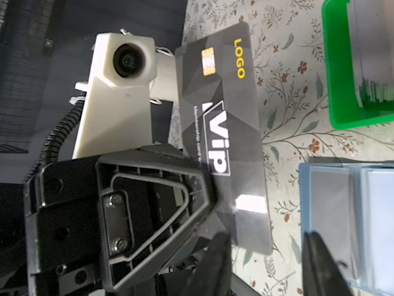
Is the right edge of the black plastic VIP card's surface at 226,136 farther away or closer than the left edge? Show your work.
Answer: Normal (right, down, forward): [-0.81, 0.15, -0.57]
Result: Closer
